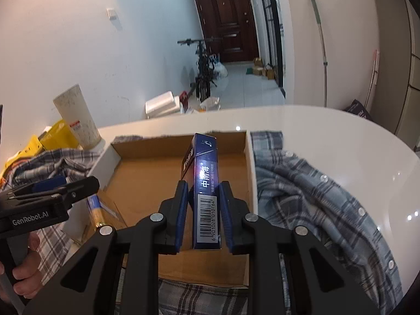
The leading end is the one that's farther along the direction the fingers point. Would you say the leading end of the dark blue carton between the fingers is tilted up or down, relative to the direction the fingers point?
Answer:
Up.
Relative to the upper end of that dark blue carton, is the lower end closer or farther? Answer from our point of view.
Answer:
Closer.
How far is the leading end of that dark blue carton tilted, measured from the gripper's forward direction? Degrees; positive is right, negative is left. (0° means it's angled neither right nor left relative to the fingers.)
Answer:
-2
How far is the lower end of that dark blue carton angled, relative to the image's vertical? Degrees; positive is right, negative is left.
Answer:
3
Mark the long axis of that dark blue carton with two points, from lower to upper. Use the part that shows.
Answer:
(x=207, y=249) and (x=201, y=133)
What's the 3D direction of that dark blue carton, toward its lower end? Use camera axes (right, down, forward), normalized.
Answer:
[0.07, 0.80, -0.60]
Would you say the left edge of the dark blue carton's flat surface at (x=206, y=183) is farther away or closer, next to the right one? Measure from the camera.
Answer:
Closer.
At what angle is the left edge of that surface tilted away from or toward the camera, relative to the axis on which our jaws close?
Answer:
17 degrees toward.
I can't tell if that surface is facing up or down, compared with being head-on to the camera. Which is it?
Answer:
Up.
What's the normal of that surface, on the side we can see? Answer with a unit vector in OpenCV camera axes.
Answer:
[0.34, -0.56, -0.75]
